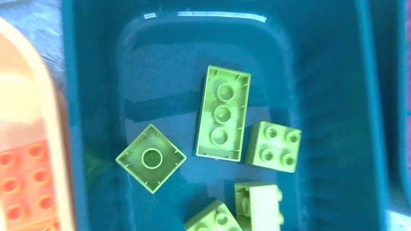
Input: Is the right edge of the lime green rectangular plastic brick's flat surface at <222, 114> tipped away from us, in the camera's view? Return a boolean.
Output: true
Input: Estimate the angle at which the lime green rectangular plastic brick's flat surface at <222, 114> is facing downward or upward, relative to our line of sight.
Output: 9° up
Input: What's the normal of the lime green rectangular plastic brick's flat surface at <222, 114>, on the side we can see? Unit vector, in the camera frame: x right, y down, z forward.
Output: [0.19, -0.15, -0.97]
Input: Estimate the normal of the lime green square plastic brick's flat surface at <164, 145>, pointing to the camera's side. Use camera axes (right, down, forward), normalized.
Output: [0.21, -0.22, -0.95]
